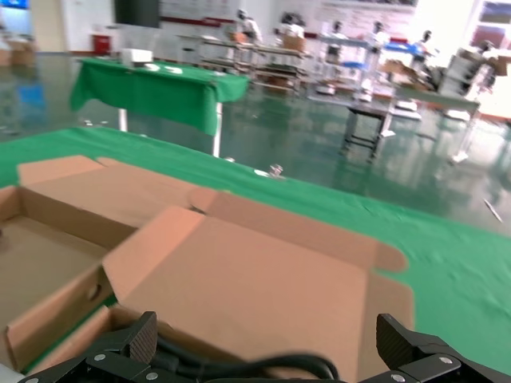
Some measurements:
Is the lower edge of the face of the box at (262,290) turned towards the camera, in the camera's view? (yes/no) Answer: yes
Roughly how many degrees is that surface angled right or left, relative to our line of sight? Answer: 8° right
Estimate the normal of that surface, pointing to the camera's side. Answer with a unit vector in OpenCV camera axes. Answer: (0.09, -0.85, -0.52)
